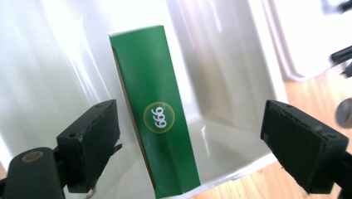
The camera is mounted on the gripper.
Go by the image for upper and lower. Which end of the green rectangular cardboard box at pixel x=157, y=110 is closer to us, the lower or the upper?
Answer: The upper end.
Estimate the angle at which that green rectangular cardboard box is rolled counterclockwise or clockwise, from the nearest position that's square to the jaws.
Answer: 13 deg counterclockwise.
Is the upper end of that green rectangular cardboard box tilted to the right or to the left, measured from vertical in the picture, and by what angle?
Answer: 14 deg to the left.
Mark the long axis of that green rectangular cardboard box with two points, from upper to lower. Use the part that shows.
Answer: x=136, y=29 and x=178, y=194
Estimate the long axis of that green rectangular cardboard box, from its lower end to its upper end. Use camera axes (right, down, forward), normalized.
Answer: (-0.22, -0.96, -0.18)
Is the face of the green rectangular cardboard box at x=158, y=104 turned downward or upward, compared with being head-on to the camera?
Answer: Downward.
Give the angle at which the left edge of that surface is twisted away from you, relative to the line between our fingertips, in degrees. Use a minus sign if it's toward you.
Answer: -3
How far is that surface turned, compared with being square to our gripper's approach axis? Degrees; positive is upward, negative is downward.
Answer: 9
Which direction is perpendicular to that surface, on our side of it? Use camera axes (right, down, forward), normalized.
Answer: (0.06, 0.16, -0.99)
